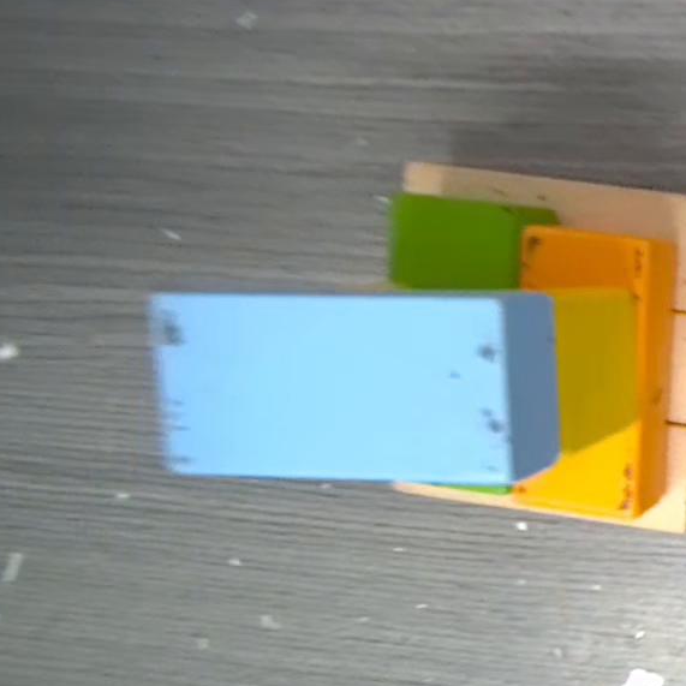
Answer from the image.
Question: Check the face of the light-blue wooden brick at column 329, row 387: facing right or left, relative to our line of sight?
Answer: Left

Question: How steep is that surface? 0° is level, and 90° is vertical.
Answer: 0°

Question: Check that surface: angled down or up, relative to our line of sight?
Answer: Down

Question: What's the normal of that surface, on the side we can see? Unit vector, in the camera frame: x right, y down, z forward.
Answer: (-0.68, 0.11, -0.73)

